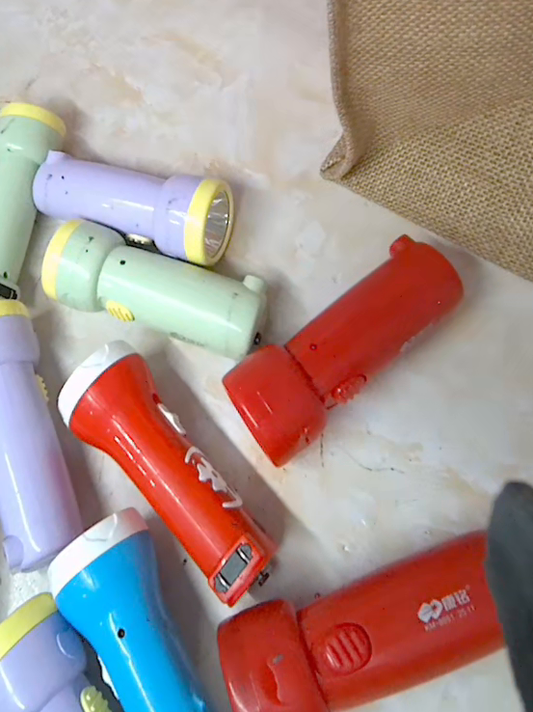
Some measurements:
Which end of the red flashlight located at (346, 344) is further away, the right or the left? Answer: right
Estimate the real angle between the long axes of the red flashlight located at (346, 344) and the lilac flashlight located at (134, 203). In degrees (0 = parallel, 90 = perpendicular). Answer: 60°
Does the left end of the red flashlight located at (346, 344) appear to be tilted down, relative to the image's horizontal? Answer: yes
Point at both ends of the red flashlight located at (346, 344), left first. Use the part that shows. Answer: (247, 427) and (447, 260)
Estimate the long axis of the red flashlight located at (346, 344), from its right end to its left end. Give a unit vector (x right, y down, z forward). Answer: [-0.79, 0.59, -0.17]
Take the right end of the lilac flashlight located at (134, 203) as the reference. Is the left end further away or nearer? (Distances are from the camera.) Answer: further away
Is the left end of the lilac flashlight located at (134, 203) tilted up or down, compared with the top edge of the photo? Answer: up
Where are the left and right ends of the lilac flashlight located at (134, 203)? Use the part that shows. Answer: (35, 175) and (232, 231)
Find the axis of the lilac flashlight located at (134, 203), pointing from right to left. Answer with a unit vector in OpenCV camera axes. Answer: [-0.91, -0.29, 0.29]
